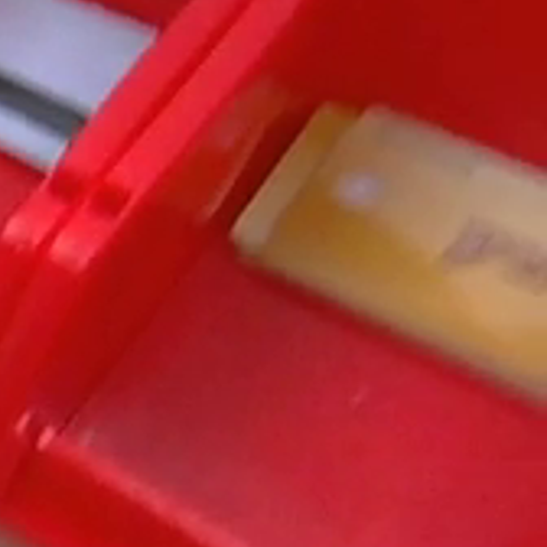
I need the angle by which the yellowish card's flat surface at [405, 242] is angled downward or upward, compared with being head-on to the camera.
Upward by 33°.
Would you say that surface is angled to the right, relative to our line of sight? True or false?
True.
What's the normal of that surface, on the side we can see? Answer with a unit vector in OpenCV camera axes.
x=0.18, y=-0.51, z=-0.84
